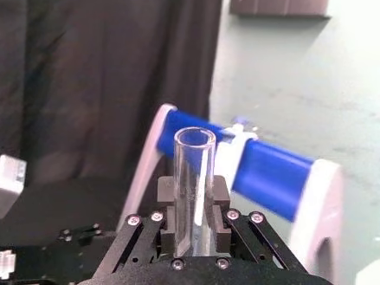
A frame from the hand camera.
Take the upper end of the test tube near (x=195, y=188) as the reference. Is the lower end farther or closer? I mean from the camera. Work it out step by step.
Ends: lower (x=195, y=256); upper (x=195, y=127)
Axis, upper to lower (right, down, forward): [0.00, 0.93, 0.37]
Result: farther
